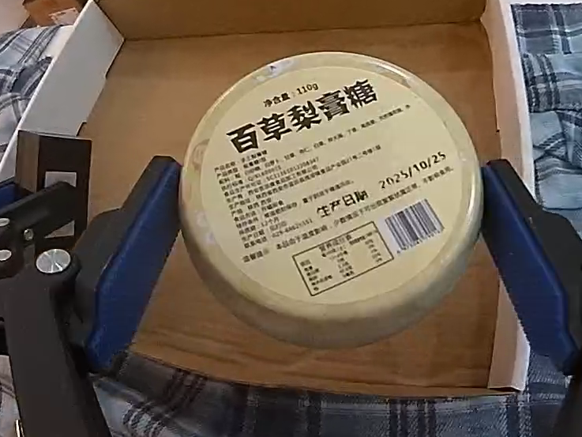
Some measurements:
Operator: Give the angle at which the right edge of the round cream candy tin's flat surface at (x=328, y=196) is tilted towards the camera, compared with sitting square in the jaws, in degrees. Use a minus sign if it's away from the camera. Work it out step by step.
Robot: Normal (right, down, forward): x=-0.08, y=-0.33, z=-0.94
Line between the fingertips: x=1.00, y=0.01, z=-0.07
Result: 2
